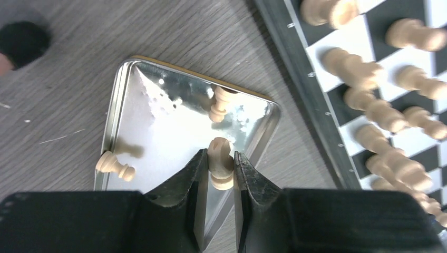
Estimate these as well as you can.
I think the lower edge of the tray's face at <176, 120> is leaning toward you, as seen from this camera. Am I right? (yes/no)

No.

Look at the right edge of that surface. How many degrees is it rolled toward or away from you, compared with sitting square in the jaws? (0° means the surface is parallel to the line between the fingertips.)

6° away from me.

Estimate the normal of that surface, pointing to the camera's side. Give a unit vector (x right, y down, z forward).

[0.10, 0.53, -0.84]

